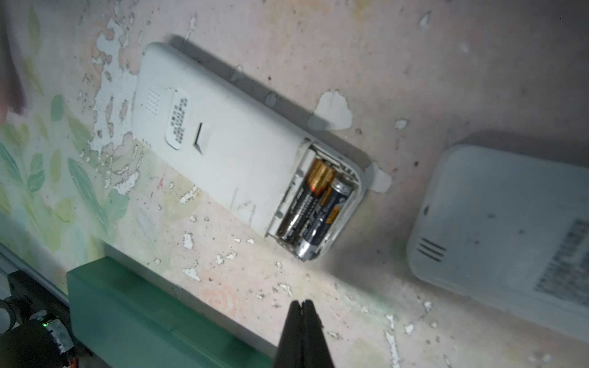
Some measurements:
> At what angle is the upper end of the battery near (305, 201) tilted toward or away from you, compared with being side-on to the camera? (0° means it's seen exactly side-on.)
23 degrees toward me
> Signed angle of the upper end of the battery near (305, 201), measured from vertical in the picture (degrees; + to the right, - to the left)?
29
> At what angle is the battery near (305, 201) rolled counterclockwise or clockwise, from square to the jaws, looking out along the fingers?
27 degrees clockwise
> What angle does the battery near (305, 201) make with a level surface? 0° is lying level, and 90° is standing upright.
0 degrees
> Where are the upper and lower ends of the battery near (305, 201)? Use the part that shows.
(326, 162) and (283, 240)
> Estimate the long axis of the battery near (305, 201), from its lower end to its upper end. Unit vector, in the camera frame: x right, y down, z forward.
(0.45, -0.82, -0.34)
